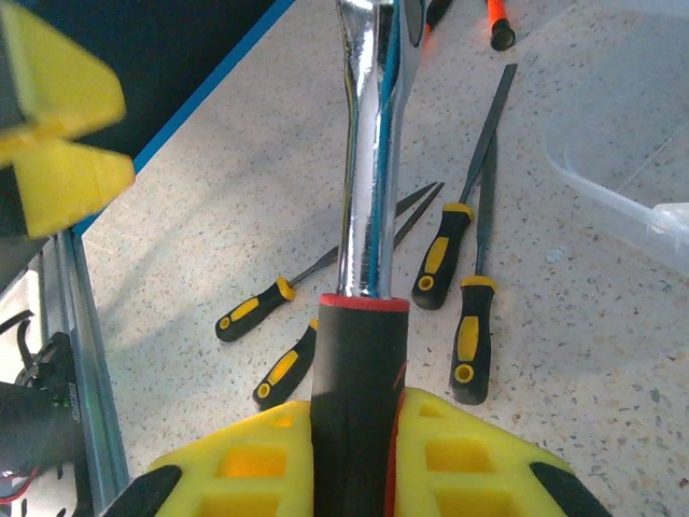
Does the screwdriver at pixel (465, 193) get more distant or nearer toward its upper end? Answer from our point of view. More distant.
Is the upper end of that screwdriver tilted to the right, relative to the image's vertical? Yes.
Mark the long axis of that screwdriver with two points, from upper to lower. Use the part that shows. (513, 63) and (423, 308)
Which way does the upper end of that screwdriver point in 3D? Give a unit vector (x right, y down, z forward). (0.40, -0.83, 0.38)
